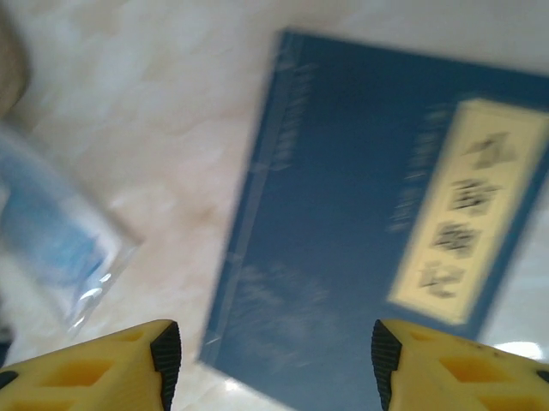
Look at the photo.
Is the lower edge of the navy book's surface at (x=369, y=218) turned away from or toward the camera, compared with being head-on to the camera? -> Away.
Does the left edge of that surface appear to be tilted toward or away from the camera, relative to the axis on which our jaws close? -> Away.
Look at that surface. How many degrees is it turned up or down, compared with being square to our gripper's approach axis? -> 18 degrees up.
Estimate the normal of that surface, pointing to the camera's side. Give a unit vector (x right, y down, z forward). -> (-0.33, 0.12, -0.94)
